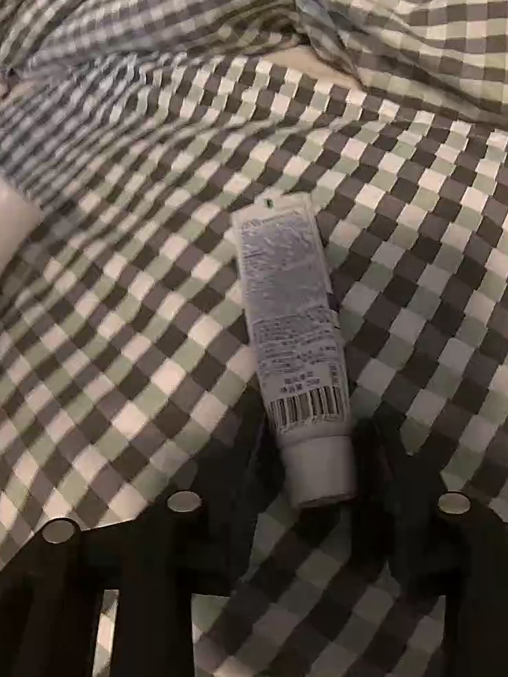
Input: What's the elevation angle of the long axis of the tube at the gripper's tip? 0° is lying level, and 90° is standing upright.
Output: 2°.
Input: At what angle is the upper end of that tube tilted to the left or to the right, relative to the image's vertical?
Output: Left by 9°.
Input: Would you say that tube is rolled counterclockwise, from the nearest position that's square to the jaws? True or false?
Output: True.
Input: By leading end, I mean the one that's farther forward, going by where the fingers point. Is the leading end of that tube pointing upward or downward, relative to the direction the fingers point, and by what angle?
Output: Up by 47°.
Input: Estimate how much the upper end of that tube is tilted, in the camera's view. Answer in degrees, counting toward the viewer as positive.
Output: -27
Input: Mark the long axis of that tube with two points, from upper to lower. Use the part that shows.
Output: (271, 192) and (323, 507)
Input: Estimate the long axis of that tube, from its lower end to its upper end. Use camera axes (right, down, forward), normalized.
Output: x=-0.10, y=-0.89, z=0.43
